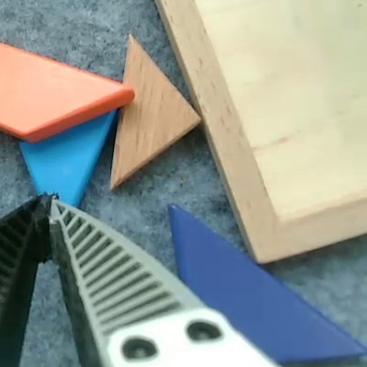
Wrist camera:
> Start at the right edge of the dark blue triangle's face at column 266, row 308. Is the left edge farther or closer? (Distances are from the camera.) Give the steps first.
Normal (right, down, forward): x=0.14, y=-0.16, z=-0.98
Result: closer
